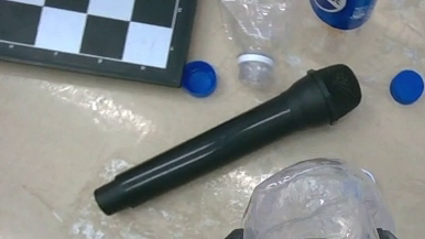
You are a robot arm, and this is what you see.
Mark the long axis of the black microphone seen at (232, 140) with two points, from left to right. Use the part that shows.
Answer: (98, 206) and (357, 80)
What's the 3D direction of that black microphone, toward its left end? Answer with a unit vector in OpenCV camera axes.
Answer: (-0.89, 0.44, 0.08)
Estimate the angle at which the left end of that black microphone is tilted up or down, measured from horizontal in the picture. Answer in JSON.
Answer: {"direction": "down", "degrees": 26}
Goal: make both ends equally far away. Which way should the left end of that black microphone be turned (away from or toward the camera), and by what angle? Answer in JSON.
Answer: {"turn": "toward", "degrees": 4}
